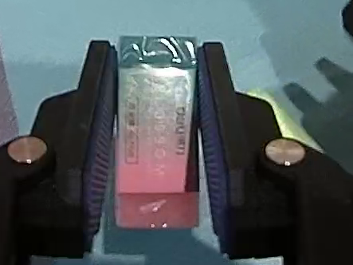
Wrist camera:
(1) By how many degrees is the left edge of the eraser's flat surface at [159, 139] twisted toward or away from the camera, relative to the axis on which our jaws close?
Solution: away by 2°
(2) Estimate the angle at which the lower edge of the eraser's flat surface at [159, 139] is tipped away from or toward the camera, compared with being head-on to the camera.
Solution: away by 4°
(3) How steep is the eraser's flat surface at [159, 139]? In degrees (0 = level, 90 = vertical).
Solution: 25°
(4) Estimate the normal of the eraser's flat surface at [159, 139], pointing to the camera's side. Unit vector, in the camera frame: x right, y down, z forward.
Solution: x=0.02, y=0.06, z=-1.00
